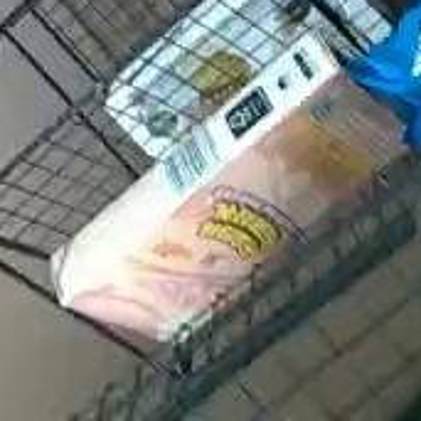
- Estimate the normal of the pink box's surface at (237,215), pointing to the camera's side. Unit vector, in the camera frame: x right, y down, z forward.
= x=0.32, y=0.74, z=-0.59
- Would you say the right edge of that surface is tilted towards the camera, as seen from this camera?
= nope
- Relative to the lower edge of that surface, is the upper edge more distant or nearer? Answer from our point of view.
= nearer
